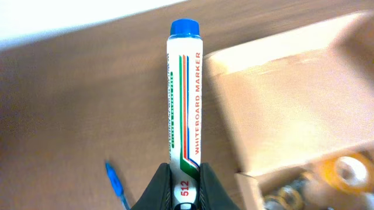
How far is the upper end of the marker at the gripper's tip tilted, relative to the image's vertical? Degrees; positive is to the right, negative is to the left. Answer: -1
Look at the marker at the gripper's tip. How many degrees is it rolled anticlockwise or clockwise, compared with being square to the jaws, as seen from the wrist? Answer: Anticlockwise by 1 degree
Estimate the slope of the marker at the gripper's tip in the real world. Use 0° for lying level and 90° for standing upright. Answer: 27 degrees
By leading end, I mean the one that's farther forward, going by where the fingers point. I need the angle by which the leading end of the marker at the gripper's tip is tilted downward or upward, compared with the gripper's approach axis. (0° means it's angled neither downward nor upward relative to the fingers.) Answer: Up by 73 degrees
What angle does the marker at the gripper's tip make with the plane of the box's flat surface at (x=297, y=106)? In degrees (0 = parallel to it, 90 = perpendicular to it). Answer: 37 degrees
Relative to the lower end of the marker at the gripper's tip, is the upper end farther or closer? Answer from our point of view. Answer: Closer
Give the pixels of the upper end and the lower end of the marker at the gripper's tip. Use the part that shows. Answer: (x=183, y=18) and (x=185, y=209)
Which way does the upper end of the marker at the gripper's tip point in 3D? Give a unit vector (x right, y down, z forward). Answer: x=-0.01, y=-0.99, z=-0.15
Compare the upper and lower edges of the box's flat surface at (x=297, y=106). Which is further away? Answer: Upper
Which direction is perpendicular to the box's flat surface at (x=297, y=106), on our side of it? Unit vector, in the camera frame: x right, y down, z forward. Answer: x=-0.15, y=-0.48, z=-0.87
